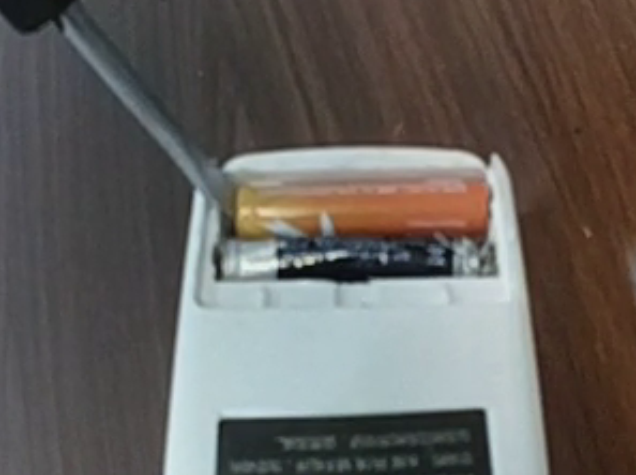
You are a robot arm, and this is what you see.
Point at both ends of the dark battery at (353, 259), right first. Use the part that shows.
(489, 258) and (217, 259)
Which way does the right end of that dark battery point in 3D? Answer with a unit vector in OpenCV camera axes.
(1.00, 0.00, -0.09)
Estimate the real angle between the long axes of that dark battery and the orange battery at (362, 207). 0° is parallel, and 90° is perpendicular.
2°
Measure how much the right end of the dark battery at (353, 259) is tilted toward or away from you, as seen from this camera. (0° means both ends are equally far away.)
2° toward me
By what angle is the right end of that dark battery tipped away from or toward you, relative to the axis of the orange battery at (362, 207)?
2° toward me
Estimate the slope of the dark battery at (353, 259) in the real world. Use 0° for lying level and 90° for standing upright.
38°
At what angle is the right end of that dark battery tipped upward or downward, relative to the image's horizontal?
0°
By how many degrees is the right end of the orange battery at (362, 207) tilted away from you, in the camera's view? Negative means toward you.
0
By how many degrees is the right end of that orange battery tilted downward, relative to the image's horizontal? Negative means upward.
-1
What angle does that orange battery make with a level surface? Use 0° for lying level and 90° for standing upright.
40°
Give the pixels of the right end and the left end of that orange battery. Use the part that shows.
(489, 207) and (236, 209)
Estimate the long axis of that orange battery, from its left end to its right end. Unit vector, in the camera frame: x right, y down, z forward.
(1.00, -0.01, -0.06)
